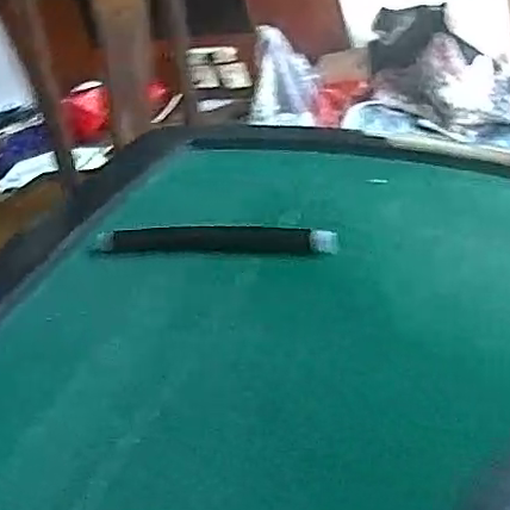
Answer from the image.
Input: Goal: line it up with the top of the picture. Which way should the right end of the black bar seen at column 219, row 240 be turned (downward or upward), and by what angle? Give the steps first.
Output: Ends: right column 339, row 246; left column 98, row 243
Result: turn it 1° upward
